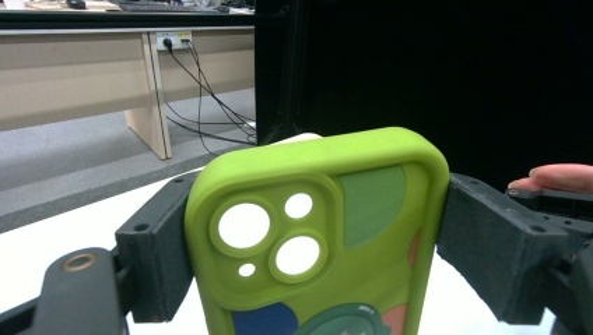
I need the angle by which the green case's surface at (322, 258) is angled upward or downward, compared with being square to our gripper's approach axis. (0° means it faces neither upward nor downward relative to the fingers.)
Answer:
Down by 1°.
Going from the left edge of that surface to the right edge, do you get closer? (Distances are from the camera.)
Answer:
No.
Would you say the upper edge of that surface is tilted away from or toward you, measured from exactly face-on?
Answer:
Toward.
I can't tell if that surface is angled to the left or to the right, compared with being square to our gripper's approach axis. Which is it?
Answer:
Right.
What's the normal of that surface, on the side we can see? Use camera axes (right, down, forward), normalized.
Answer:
x=0.20, y=0.32, z=-0.92
